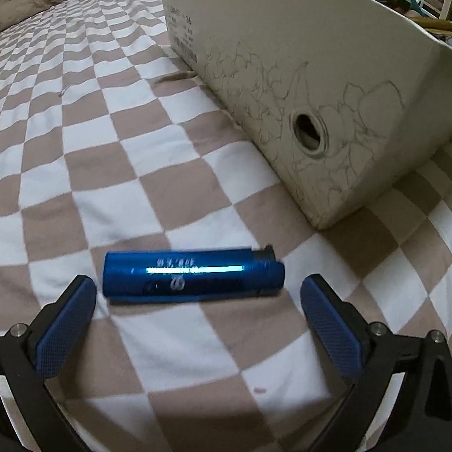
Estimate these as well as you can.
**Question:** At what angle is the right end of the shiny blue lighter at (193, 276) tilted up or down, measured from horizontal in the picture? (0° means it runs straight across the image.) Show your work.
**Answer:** Ends: right (284, 268); left (102, 278)
Result: 3° up

